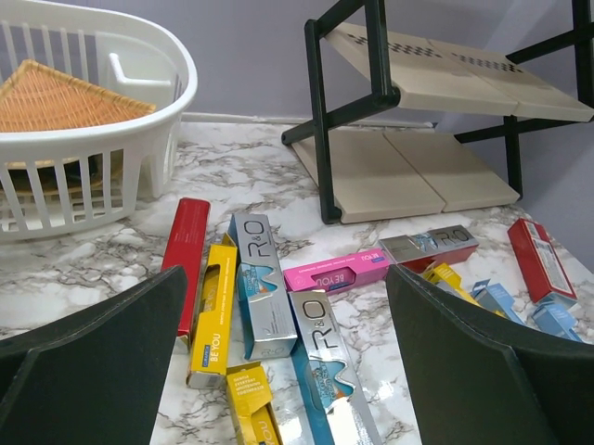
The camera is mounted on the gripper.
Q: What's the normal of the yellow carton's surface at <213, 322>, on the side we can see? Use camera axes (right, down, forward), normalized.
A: x=0.25, y=-0.69, z=-0.68
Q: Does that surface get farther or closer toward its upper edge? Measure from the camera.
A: farther
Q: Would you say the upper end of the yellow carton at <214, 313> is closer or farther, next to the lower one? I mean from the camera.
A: farther
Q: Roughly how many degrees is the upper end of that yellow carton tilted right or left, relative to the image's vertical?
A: 7 deg right
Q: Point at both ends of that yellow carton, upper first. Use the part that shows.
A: <222, 245> and <204, 388>
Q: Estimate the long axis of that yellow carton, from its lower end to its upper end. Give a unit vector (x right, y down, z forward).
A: x=-0.06, y=-0.67, z=0.74
